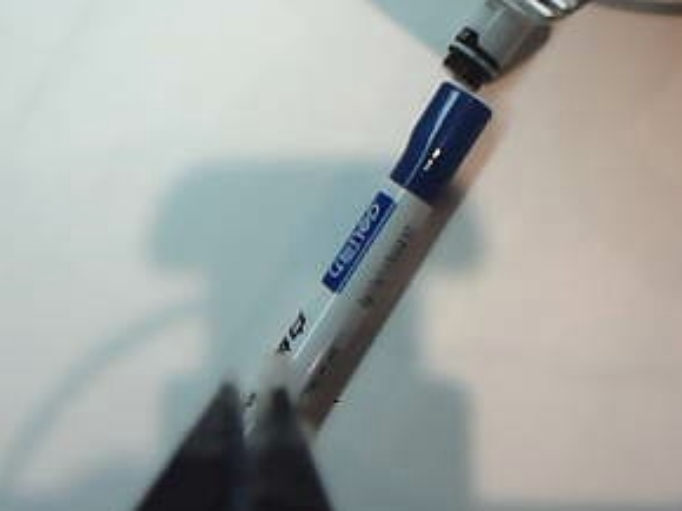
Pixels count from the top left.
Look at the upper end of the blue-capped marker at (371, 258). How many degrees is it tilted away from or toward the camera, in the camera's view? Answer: 6° toward
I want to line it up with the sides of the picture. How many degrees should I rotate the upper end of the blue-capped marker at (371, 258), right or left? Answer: Turn it 29° left
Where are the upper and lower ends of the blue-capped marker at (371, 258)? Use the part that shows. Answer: (465, 92) and (269, 438)
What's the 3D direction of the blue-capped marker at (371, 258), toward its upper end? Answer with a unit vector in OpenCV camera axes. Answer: [0.50, -0.86, -0.11]
